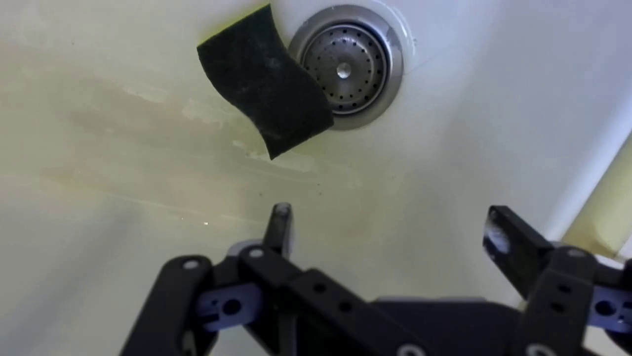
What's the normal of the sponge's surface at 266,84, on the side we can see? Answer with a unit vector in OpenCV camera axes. [0.16, 0.37, -0.92]
